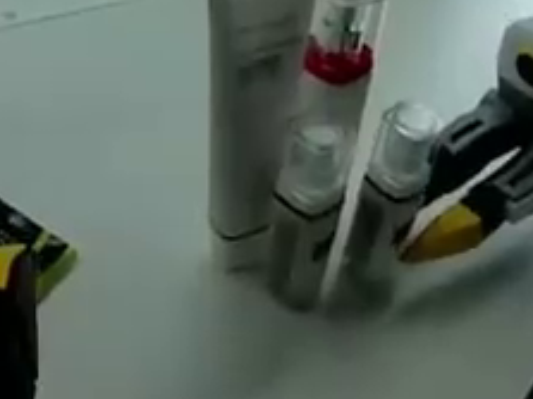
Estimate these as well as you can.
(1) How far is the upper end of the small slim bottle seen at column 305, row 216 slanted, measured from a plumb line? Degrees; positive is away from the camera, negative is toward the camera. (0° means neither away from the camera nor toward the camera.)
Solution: 4
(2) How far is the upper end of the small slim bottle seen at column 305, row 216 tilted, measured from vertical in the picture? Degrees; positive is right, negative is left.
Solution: 9
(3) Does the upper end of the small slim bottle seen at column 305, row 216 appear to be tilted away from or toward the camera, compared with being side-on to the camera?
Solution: Toward
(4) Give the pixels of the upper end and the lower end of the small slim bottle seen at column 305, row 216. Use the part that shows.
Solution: column 319, row 123 and column 291, row 308
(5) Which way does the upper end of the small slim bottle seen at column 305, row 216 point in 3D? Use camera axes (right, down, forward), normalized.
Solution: [0.07, -0.76, -0.65]
